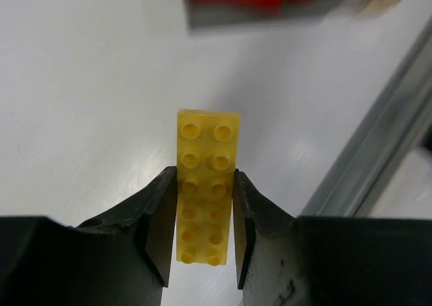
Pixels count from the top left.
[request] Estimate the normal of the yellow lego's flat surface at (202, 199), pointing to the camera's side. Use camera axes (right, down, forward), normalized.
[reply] [0.02, 0.28, -0.96]
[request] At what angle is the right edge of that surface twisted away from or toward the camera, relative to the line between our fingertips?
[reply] away by 2°
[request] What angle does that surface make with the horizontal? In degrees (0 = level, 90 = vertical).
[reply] 15°
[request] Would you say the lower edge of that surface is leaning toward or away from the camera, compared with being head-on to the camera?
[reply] away
